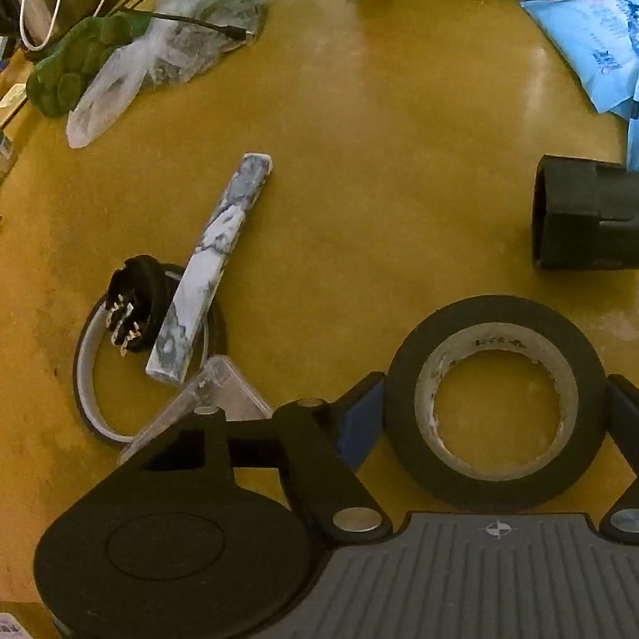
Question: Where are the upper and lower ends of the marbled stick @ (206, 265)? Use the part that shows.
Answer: (261, 152) and (162, 382)

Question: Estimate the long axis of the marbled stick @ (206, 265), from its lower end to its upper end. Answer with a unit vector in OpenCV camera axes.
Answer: x=0.24, y=-0.86, z=0.44

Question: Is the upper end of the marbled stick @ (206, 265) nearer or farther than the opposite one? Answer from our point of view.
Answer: farther

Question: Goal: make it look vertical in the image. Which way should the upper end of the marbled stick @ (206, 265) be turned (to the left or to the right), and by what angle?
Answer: turn it to the left by 23°

